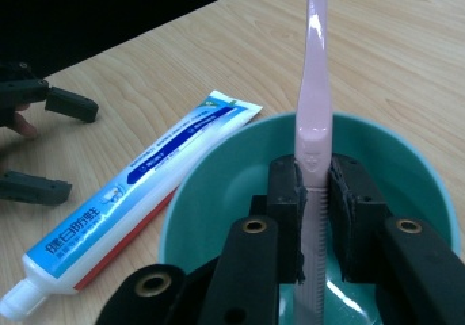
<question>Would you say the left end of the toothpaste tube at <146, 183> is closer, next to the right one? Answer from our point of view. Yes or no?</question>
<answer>yes</answer>
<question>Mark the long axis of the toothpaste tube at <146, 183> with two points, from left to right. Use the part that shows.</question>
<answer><6, 317> and <243, 88></answer>
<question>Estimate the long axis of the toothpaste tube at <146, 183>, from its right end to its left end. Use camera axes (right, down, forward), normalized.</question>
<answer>[-0.58, 0.69, -0.44]</answer>
